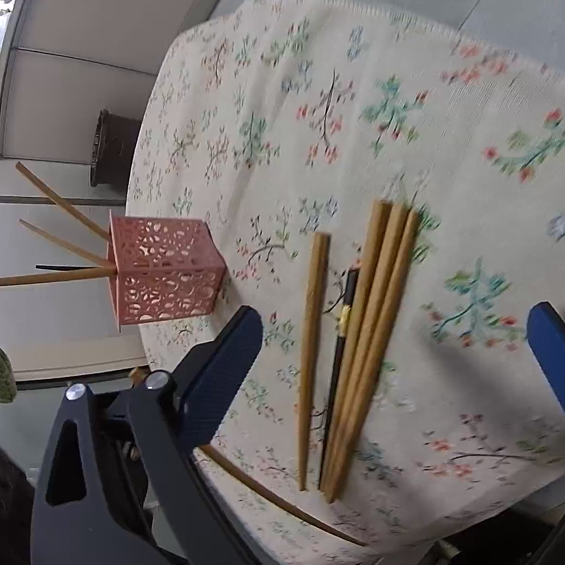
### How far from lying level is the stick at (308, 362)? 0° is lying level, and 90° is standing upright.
0°

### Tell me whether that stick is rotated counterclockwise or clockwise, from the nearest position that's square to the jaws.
clockwise

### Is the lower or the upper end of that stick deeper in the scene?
lower

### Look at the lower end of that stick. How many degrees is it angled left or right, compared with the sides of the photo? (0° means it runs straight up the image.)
left by 4°

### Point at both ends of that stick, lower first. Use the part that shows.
(302, 490) and (322, 232)

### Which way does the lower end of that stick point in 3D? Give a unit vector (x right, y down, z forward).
[-0.10, 0.95, 0.31]

